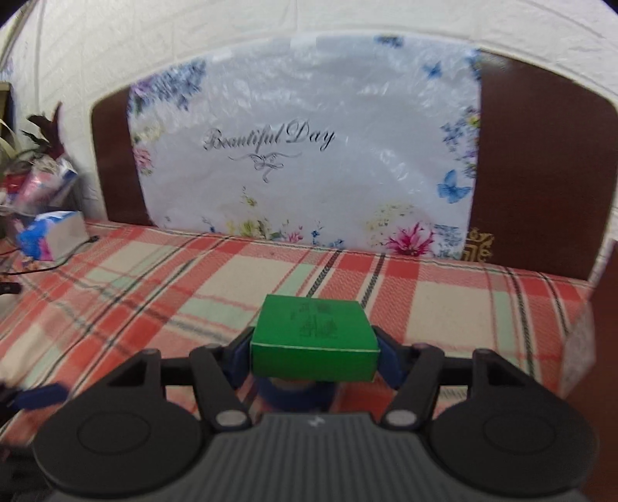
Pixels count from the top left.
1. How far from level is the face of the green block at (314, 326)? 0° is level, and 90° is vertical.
12 degrees.
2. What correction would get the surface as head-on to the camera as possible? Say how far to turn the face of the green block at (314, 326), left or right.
Turn it left by 5 degrees.
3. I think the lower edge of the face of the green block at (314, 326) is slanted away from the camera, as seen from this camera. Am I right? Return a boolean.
False
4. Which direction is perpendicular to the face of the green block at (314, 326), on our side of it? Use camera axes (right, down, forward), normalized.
x=0.04, y=-0.94, z=-0.34
